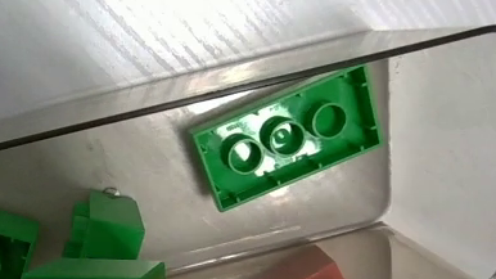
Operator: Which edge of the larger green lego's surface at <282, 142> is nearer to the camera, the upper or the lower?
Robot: Upper
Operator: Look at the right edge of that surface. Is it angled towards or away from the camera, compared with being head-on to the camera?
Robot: Away
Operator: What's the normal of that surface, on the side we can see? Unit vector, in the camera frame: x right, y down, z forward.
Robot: [0.28, 0.19, -0.94]
